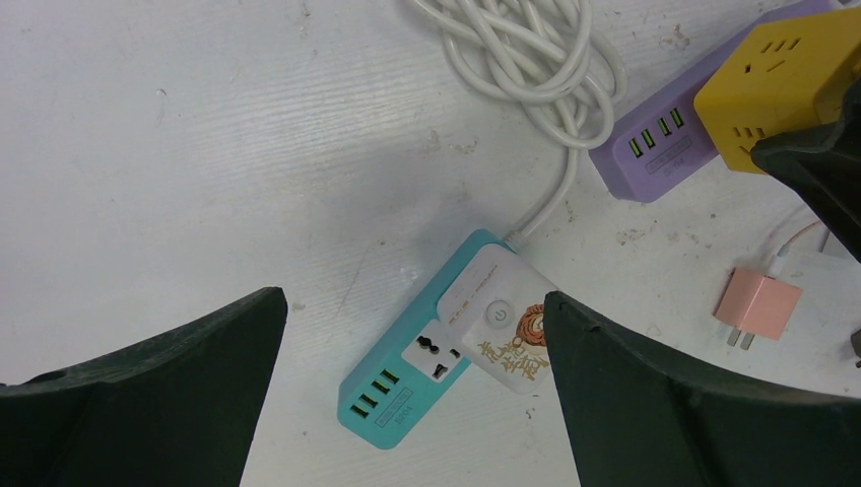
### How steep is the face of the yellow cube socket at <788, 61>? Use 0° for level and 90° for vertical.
78 degrees.

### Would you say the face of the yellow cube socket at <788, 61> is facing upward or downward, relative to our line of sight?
Up.

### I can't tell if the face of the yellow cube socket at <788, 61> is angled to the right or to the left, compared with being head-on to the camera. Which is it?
Left.

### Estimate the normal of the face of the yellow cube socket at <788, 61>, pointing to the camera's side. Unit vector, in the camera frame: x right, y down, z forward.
(-0.68, -0.59, -0.43)

